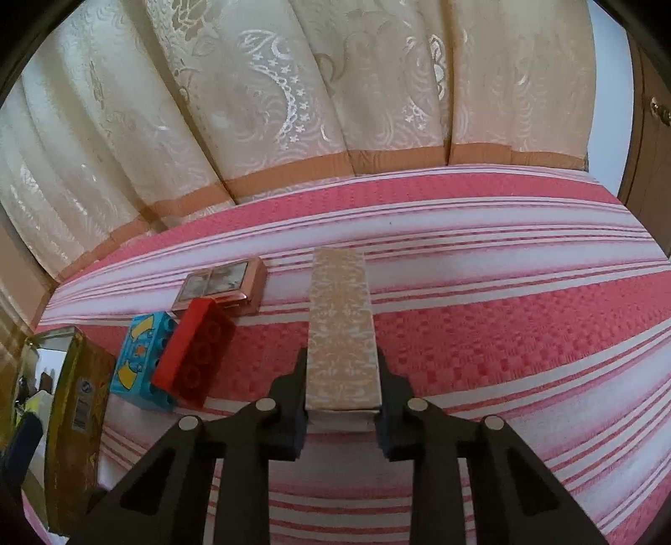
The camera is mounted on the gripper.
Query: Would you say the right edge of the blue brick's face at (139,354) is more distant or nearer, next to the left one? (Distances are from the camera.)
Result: nearer
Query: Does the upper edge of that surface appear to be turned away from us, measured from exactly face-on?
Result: yes
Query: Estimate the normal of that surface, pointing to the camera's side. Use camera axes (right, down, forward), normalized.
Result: (-0.18, -0.69, -0.70)
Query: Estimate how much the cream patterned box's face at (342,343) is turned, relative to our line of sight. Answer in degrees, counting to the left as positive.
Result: 0
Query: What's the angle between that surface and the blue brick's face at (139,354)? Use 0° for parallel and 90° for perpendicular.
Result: 9 degrees
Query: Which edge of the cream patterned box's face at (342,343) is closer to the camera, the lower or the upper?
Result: lower
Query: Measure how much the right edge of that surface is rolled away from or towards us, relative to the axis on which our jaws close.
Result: towards by 1 degree
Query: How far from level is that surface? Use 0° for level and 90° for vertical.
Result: 10 degrees
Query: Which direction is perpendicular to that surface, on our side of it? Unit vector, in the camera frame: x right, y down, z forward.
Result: (-0.02, -0.69, -0.72)
